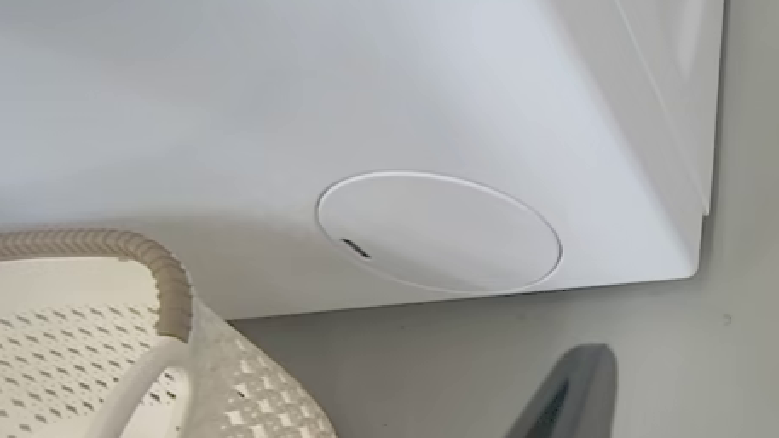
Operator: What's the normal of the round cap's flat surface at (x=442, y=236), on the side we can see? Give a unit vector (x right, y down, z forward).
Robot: x=-0.22, y=0.86, z=-0.47
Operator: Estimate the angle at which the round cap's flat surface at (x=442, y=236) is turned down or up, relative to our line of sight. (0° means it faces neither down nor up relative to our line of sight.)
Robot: down by 62°
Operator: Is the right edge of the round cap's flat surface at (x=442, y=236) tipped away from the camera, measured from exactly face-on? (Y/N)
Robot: N
